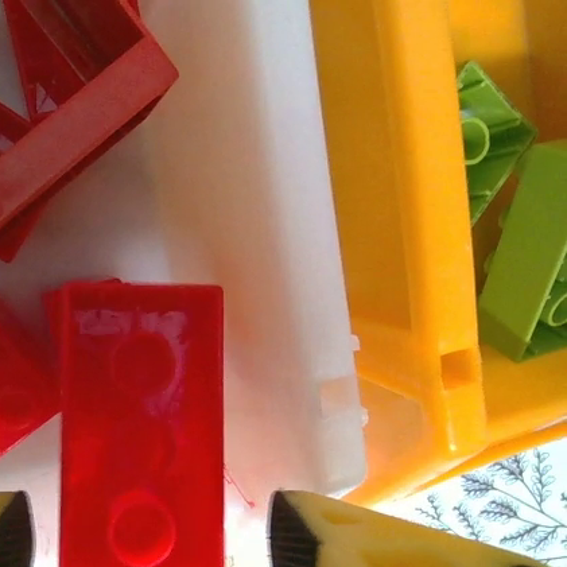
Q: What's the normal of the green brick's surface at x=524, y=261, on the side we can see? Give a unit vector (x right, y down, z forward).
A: x=-0.86, y=0.16, z=-0.49
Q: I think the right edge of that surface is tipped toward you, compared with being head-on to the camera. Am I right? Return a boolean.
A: true
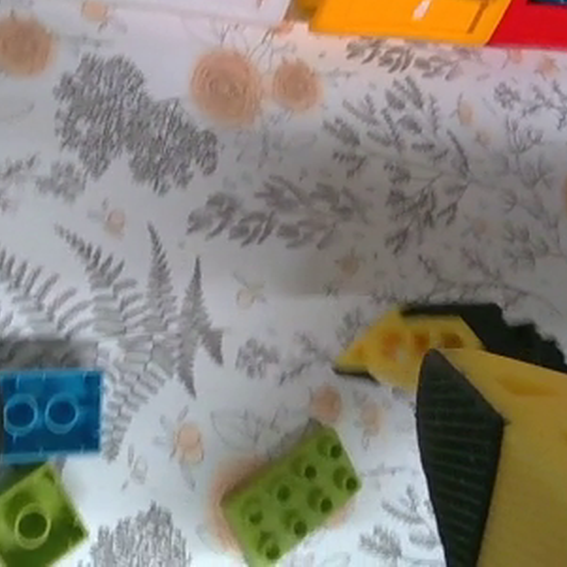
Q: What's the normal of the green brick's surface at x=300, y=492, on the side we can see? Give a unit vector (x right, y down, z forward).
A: x=0.49, y=-0.13, z=-0.86
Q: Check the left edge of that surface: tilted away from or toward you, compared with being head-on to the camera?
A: toward
